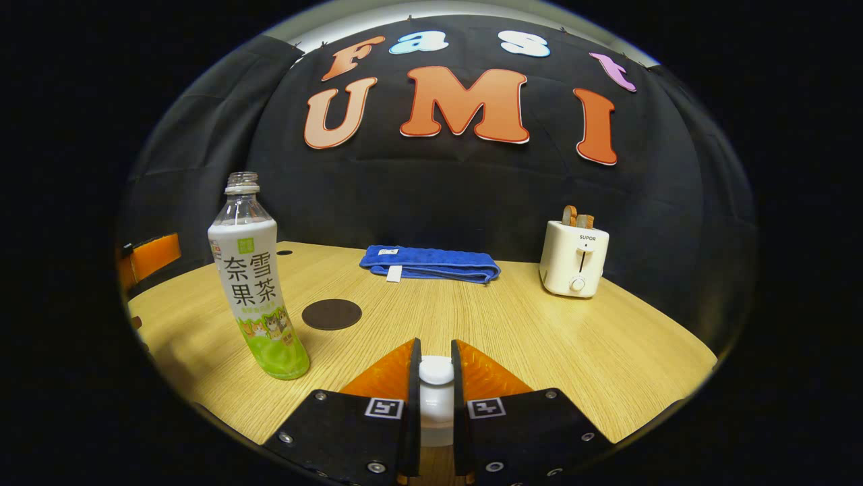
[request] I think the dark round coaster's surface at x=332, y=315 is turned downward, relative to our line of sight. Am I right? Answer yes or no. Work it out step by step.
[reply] Normal (right, down, forward): [0.08, -0.98, -0.20]
Result: no
